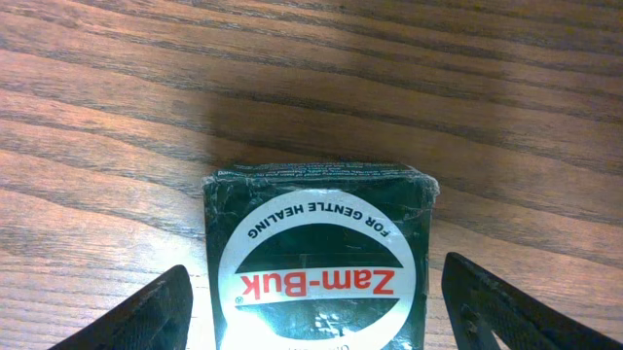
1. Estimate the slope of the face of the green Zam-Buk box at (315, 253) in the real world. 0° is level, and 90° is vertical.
3°
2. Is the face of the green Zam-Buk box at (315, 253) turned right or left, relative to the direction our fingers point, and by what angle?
3° right
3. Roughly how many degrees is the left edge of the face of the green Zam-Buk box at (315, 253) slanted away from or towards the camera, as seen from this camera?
4° towards the camera
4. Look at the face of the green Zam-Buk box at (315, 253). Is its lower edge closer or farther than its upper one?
farther
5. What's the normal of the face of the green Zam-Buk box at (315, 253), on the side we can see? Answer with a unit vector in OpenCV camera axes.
x=0.05, y=0.11, z=-0.99
